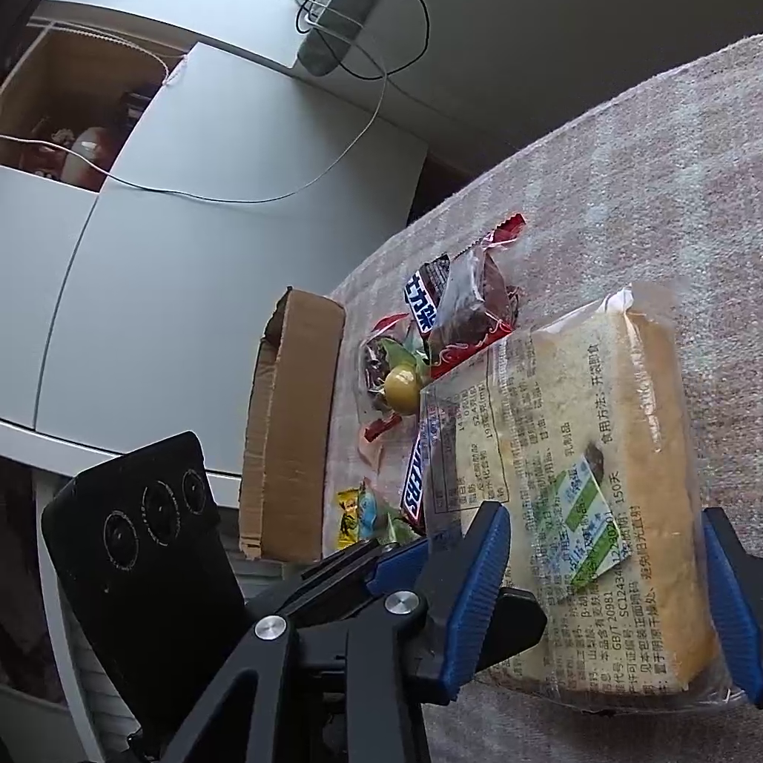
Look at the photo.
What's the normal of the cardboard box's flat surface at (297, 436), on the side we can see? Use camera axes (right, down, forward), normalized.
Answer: (0.55, -0.18, -0.82)
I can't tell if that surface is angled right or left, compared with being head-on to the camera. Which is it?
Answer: right
